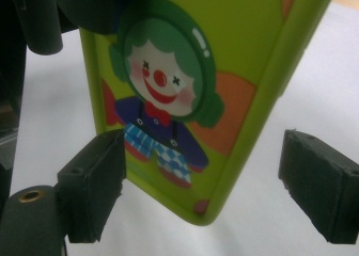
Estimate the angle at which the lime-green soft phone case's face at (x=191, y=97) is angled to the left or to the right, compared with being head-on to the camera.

to the left by 37°

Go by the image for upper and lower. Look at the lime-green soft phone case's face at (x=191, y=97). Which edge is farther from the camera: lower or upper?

the lower edge

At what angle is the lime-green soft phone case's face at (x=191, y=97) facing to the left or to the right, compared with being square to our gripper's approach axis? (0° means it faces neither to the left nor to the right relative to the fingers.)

to the left by 37°

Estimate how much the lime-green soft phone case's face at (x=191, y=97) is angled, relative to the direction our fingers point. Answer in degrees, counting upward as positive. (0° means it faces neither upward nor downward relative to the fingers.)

-18

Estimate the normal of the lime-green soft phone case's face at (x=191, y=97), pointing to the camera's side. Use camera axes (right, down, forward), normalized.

(-0.59, 0.48, -0.65)

